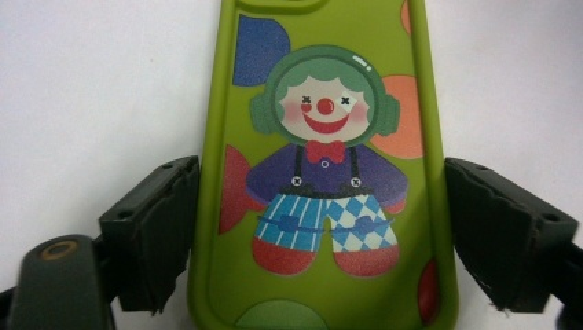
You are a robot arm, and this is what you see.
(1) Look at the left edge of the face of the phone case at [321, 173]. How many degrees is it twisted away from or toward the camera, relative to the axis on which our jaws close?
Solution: 0°.
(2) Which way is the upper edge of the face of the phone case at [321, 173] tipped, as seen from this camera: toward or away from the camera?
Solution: Away.
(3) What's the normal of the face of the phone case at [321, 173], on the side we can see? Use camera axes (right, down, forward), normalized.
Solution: (0.00, -0.26, -0.96)
